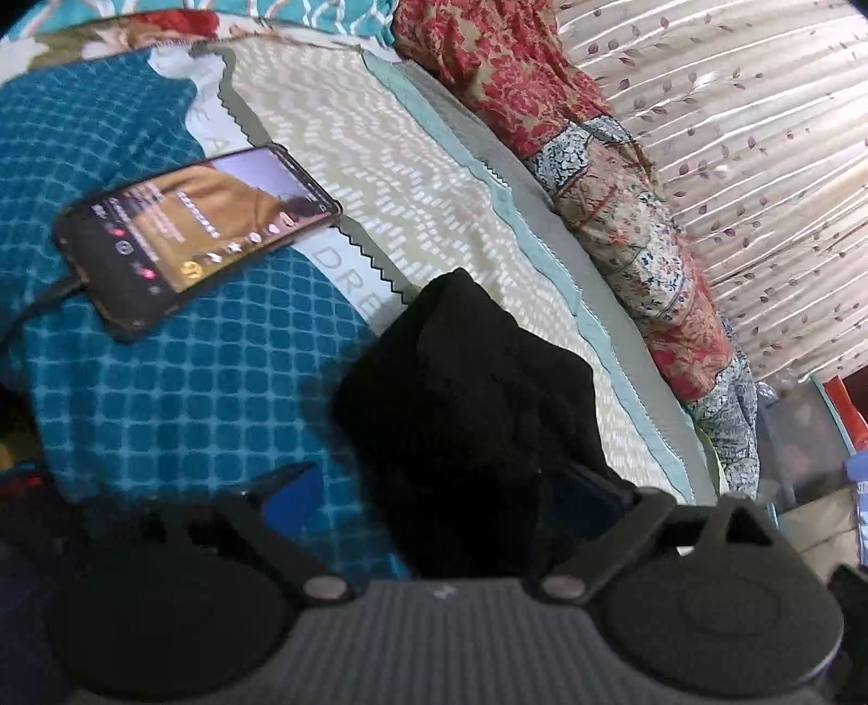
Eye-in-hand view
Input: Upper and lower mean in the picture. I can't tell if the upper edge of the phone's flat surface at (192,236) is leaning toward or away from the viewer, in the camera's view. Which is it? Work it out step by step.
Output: Normal (right, down, forward): [0.66, -0.46, -0.59]
Result: away
